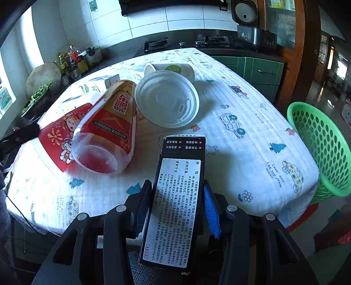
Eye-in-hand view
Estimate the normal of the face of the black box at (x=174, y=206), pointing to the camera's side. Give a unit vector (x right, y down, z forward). (-0.17, -0.59, -0.79)
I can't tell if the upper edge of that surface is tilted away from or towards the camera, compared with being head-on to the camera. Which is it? Away
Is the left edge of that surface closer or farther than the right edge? Farther
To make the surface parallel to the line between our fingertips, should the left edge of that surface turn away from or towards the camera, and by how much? Turn it towards the camera by 10 degrees
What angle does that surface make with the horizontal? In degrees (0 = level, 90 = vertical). 5 degrees
